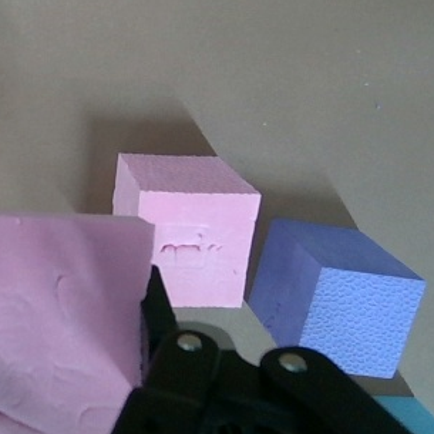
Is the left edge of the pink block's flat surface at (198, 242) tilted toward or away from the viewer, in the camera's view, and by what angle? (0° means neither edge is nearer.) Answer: Toward by 18 deg.
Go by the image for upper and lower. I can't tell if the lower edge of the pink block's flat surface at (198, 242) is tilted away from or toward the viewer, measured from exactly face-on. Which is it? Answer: Away.
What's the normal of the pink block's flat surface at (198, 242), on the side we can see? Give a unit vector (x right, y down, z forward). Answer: [0.31, 0.40, -0.86]
